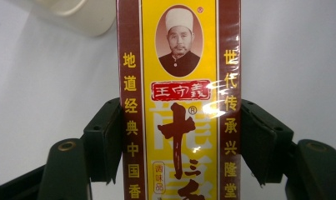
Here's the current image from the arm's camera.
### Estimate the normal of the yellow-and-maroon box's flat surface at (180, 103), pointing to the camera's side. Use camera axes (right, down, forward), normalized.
[0.02, 0.07, -1.00]

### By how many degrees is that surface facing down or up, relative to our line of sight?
5 degrees down.

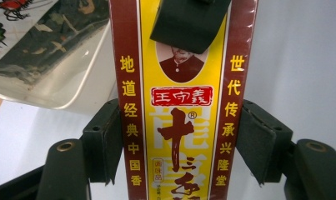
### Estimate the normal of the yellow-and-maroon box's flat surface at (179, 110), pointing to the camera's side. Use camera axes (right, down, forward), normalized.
[0.04, 0.31, -0.95]

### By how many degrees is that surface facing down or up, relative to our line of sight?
21 degrees down.

